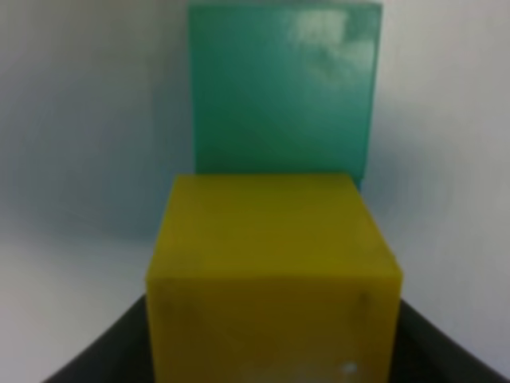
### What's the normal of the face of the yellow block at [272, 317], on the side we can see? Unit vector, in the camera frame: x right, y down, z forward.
(0.01, 0.39, -0.92)

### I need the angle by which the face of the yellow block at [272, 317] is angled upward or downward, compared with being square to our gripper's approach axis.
0 deg

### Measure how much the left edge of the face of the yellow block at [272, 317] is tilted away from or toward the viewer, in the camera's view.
toward by 3 deg

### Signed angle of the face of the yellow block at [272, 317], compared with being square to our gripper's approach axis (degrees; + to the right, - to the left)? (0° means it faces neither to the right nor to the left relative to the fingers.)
0

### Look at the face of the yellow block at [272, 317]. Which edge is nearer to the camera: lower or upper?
upper

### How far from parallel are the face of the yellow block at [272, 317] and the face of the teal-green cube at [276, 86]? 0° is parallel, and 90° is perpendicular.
1 deg

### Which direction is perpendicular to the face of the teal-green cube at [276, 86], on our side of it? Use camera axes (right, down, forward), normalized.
(0.01, 0.40, -0.92)

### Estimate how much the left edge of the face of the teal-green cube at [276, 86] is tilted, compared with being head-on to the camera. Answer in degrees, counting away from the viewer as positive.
-3

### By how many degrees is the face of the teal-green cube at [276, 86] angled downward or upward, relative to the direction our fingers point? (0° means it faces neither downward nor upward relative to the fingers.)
down by 1 deg

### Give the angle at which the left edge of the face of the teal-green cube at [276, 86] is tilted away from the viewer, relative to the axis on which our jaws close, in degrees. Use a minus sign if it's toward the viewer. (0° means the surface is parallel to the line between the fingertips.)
-1

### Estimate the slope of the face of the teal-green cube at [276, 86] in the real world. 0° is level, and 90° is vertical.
2 deg

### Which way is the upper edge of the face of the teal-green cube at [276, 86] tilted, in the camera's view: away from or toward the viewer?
toward

